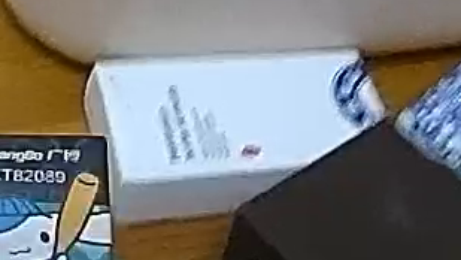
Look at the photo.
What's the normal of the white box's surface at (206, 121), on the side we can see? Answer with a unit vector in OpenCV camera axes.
(0.21, -0.62, -0.76)
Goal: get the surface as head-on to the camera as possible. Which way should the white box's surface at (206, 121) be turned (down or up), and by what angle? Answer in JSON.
{"turn": "down", "degrees": 39}
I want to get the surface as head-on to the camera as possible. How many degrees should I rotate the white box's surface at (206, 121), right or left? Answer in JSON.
{"turn": "left", "degrees": 14}
